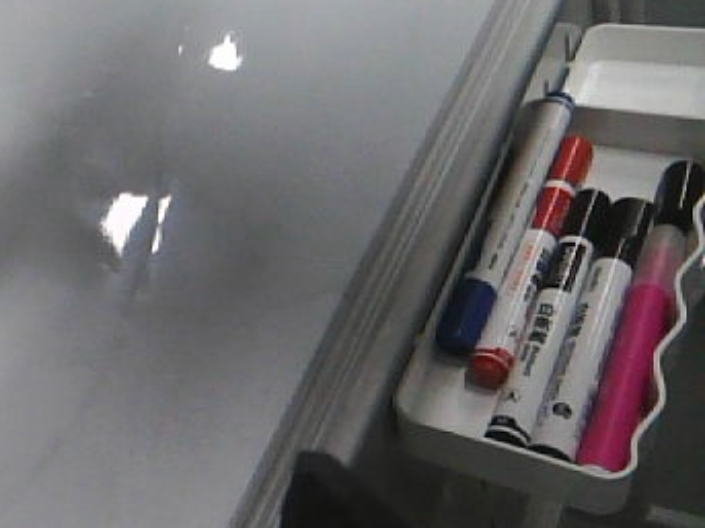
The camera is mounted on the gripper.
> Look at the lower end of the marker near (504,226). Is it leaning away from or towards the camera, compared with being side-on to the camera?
Towards.
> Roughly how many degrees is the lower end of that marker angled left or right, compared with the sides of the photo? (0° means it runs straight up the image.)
22° left.
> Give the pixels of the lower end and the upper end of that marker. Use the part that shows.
(452,354) and (559,92)
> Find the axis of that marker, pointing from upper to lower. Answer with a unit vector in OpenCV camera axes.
[-0.35, 0.72, -0.61]
